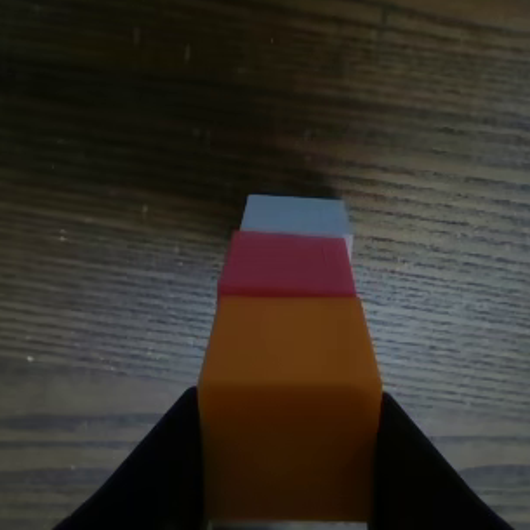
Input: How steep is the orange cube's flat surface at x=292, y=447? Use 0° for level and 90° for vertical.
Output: 9 degrees
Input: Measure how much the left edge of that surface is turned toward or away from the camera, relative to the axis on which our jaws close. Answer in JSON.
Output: {"direction": "toward", "degrees": 2}
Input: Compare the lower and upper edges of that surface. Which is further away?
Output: lower
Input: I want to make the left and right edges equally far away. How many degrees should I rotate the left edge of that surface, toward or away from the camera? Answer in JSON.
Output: {"turn": "toward", "degrees": 2}
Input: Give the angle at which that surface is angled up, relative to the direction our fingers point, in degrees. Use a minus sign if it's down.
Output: 17
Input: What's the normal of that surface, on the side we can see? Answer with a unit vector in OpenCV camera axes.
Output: (-0.07, 0.25, -0.97)
